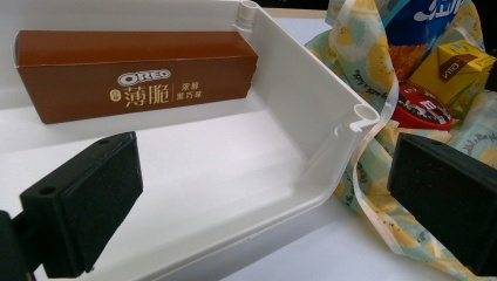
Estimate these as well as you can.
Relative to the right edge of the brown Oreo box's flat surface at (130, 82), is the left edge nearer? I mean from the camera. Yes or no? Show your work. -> Normal (right, down, forward): x=0.43, y=0.73, z=-0.53
Result: yes
